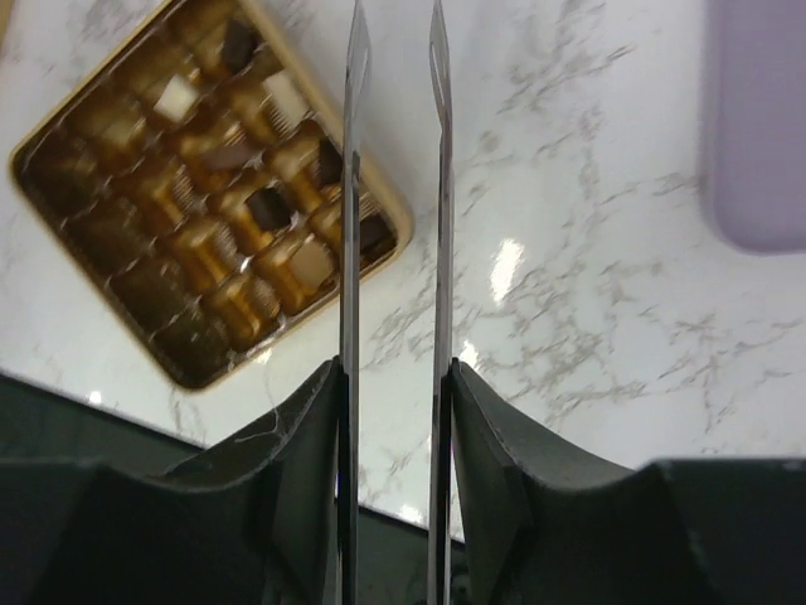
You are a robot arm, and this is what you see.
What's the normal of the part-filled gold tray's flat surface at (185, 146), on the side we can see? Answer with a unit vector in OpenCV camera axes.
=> [0.02, 0.30, -0.95]
